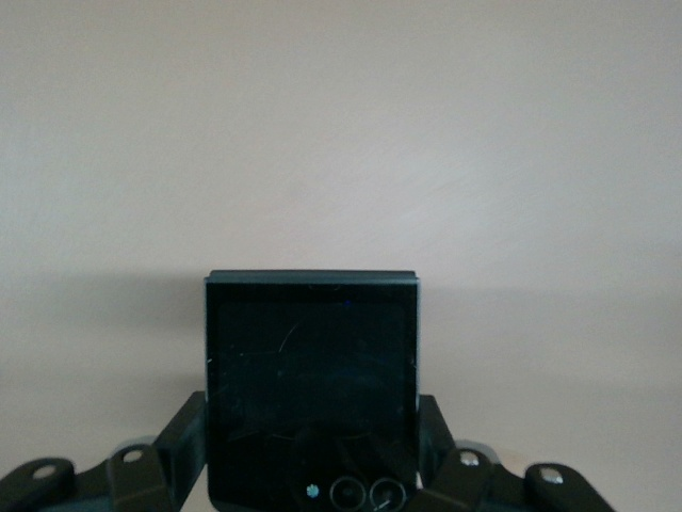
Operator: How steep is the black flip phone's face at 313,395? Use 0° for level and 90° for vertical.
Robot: 3°
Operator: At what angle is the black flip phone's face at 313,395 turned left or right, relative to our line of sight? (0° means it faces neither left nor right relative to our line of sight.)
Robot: 7° left
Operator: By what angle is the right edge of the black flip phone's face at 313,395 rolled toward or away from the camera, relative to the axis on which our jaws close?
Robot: 4° toward the camera
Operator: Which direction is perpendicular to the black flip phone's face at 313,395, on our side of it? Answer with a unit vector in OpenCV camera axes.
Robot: [-0.06, -0.01, -1.00]
